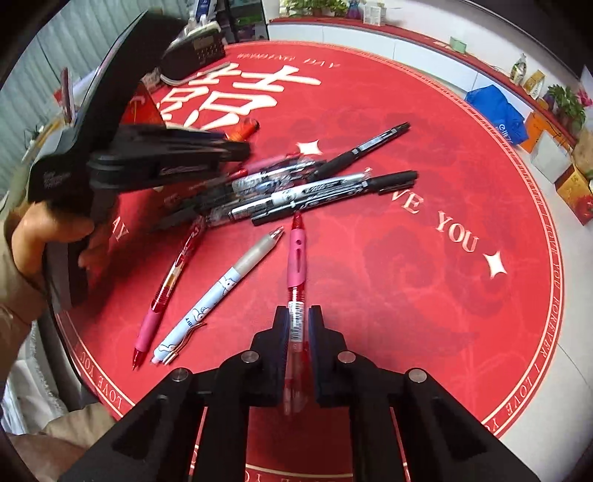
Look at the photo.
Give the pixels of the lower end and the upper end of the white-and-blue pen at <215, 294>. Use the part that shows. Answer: <153, 363> and <282, 227>
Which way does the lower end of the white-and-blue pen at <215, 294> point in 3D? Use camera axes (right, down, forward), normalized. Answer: (-0.67, 0.69, -0.27)
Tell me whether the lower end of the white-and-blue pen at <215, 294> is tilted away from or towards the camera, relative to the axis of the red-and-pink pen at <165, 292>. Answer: away from the camera
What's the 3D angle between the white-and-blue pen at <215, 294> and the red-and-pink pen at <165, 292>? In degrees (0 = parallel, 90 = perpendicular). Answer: 19°
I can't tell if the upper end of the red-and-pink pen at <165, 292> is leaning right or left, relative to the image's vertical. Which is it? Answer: right
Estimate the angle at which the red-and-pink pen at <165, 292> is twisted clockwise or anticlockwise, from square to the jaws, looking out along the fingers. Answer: 27° clockwise
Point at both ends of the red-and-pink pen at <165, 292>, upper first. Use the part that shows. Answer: <205, 219> and <133, 369>
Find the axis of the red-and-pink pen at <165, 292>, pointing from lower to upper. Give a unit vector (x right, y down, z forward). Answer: (0.39, -0.84, 0.38)
